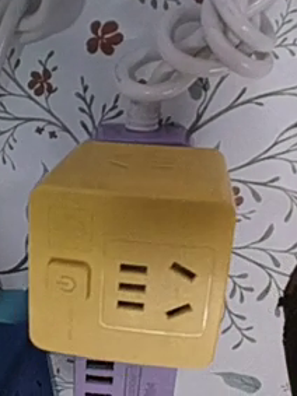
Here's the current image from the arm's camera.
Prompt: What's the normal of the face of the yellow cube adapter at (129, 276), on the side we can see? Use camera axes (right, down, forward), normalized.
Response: (-0.08, 0.32, -0.95)

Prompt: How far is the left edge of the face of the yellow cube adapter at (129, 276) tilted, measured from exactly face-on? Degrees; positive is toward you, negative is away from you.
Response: -8

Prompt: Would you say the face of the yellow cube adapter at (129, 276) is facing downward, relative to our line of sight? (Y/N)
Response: Y

